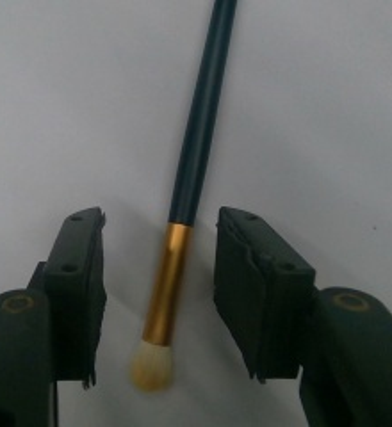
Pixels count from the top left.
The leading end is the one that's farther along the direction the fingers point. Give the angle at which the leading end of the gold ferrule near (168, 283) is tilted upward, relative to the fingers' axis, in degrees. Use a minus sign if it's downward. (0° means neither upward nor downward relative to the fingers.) 72
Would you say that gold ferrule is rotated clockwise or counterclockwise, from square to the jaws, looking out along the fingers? Clockwise
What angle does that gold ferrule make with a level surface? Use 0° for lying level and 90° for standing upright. 3 degrees
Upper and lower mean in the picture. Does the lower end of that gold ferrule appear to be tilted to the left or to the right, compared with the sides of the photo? To the left
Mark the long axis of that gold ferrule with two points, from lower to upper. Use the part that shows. (156, 344) and (179, 224)
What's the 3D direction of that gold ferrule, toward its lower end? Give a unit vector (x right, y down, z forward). (-0.18, 0.98, -0.03)
